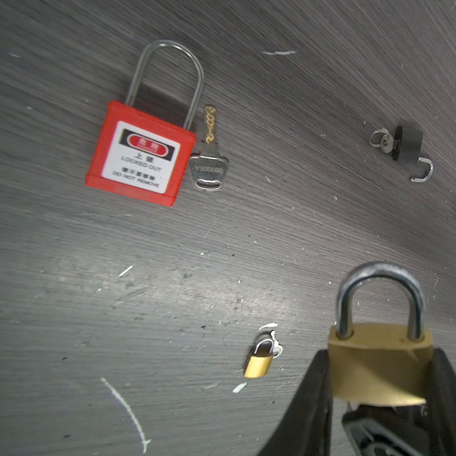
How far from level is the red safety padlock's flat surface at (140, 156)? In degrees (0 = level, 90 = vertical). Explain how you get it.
Normal (right, down, forward): x=0.09, y=0.32, z=-0.94
Up: x=0.10, y=0.31, z=-0.95
Result: 1°
